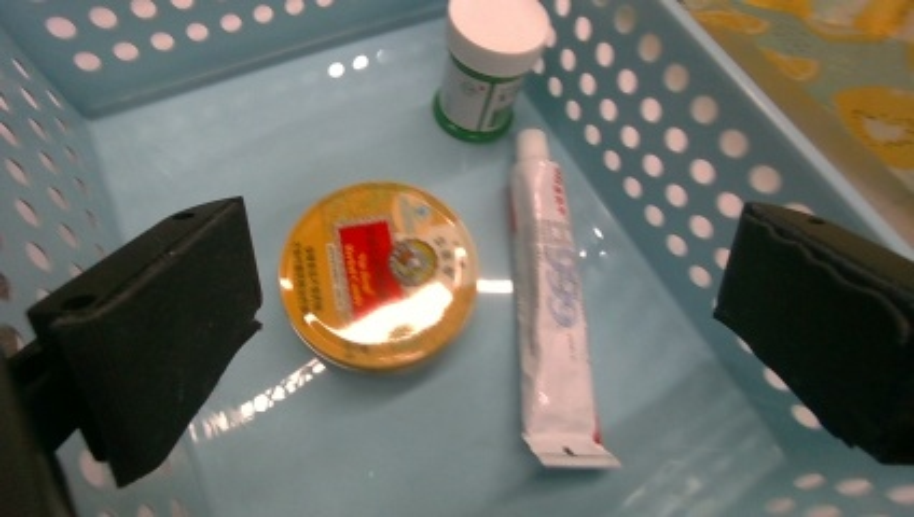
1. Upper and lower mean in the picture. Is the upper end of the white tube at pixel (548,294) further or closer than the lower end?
Further
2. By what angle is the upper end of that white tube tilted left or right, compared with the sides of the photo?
6 degrees left
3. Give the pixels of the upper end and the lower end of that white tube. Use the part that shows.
(529,129) and (567,470)
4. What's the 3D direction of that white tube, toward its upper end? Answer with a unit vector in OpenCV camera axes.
[-0.05, -0.95, 0.32]
